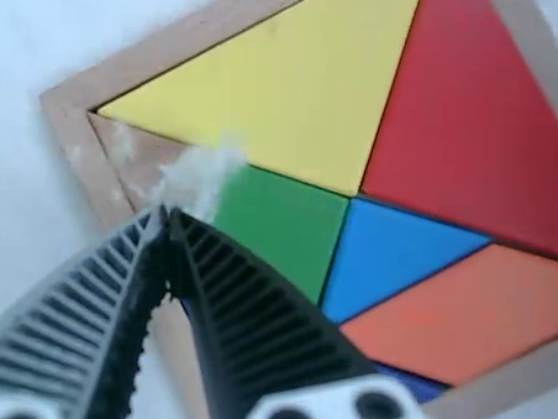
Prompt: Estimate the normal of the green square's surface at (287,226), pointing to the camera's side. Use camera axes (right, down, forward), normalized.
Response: [-0.01, 0.11, -0.99]

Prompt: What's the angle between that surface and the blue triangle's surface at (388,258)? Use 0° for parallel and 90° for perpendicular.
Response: 3°.

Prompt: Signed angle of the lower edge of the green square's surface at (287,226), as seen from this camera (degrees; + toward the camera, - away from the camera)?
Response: -8

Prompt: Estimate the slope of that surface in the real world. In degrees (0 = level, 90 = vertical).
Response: 2°.

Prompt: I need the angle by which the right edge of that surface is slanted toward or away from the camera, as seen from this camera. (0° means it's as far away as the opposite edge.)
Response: 0°.

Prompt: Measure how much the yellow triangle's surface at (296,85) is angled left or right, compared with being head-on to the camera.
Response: Right by 3°.

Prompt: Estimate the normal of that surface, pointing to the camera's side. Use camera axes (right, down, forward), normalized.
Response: [0.02, 0.08, -1.00]

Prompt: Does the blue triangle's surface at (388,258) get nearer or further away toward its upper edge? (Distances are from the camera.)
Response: Nearer.

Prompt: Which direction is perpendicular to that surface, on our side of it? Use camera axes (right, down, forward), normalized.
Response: [0.04, 0.10, -0.99]

